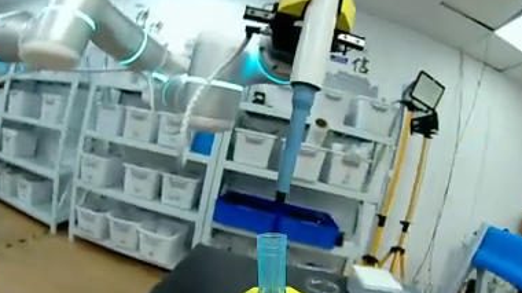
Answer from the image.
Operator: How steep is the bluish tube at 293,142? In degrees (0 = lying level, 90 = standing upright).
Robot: 87°
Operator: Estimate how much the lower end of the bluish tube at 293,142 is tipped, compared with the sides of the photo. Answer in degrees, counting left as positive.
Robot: 13
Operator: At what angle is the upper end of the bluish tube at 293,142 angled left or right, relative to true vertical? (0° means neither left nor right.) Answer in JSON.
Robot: {"direction": "none", "degrees": 0}
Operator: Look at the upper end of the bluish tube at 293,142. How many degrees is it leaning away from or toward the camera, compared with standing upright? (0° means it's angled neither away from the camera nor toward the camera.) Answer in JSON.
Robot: {"direction": "toward", "degrees": 3}
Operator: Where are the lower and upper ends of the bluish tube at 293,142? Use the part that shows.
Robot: 279,200 and 307,83
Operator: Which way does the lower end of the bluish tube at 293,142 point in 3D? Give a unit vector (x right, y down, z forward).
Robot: x=-0.23, y=0.97, z=0.02
